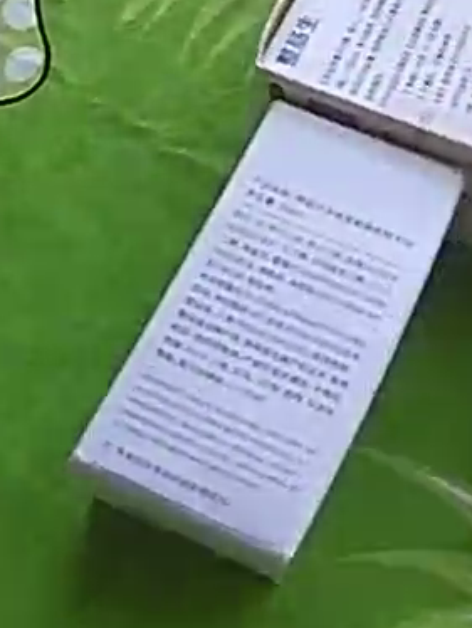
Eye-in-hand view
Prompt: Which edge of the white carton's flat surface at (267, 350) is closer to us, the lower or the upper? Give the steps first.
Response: Normal (right, down, forward): [-0.01, -0.33, -0.94]
Result: lower

